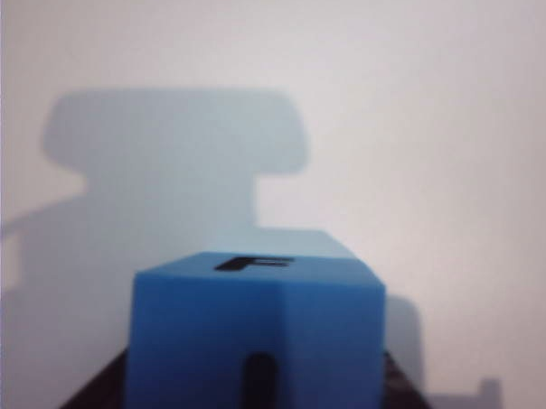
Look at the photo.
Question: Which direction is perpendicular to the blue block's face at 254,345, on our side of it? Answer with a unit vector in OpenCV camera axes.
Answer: [-0.08, -0.03, -1.00]

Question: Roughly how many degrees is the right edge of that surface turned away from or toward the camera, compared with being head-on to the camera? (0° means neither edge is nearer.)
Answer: 7° toward the camera.

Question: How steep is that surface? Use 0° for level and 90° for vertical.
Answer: 2°.

